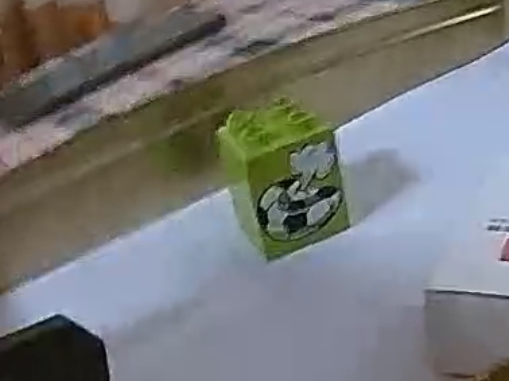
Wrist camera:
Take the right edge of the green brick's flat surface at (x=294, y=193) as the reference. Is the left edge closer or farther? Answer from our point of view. closer
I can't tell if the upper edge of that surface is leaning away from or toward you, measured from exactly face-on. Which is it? toward
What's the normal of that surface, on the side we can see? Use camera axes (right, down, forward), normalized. [0.32, 0.34, -0.88]
